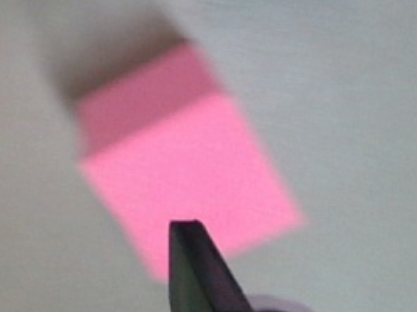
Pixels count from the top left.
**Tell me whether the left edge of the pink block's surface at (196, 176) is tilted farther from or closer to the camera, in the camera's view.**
closer

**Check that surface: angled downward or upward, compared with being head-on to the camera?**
down

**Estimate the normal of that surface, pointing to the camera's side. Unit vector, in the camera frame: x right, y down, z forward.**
x=0.19, y=0.45, z=-0.87

